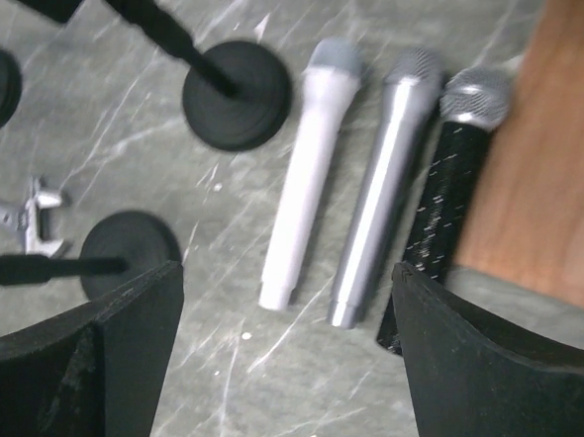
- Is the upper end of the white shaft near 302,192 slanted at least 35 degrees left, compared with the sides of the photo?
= No
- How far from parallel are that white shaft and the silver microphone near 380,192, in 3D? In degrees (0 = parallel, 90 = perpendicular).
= 2 degrees
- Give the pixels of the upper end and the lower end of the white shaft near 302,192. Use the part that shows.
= 334,71 and 271,309
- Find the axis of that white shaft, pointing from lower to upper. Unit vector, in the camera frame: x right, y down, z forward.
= (0.26, -0.96, -0.06)
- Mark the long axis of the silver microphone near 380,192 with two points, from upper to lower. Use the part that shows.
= 425,48 and 338,327
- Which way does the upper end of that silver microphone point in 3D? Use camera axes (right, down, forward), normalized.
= (0.29, -0.96, -0.07)
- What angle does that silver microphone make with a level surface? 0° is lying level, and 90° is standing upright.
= 2 degrees
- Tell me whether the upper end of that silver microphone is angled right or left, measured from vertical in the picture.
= Right
